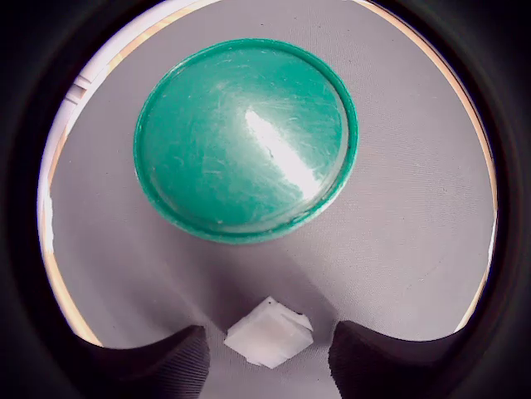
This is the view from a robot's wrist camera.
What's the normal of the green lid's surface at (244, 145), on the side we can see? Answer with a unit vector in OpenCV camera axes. x=0.01, y=-0.03, z=-1.00
